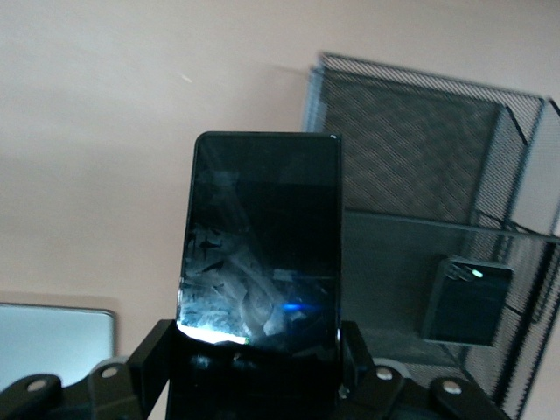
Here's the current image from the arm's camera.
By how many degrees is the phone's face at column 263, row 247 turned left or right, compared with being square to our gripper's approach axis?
5 degrees left
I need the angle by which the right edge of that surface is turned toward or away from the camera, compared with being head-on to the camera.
8 degrees toward the camera
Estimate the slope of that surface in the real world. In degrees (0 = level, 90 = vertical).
24 degrees
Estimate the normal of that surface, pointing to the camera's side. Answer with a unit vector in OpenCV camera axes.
(-0.08, -0.17, -0.98)
